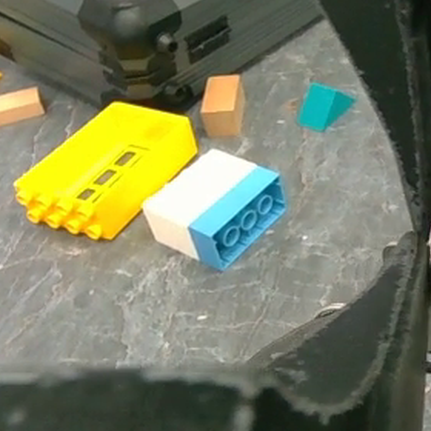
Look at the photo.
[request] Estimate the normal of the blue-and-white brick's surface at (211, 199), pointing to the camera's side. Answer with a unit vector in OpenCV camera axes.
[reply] x=-0.23, y=-0.71, z=-0.67
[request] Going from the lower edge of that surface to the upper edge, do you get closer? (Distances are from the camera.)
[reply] no
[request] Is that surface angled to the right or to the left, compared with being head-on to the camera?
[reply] left
